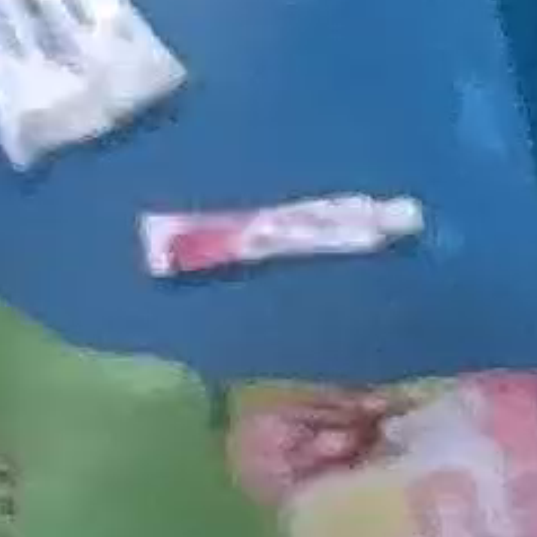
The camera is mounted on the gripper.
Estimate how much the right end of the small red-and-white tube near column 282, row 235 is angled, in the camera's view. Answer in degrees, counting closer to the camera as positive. -2
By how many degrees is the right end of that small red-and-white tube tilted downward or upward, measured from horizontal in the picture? 8 degrees up
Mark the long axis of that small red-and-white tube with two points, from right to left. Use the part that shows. column 425, row 213 and column 139, row 252
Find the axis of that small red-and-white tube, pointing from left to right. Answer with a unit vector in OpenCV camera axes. [0.99, -0.15, 0.02]
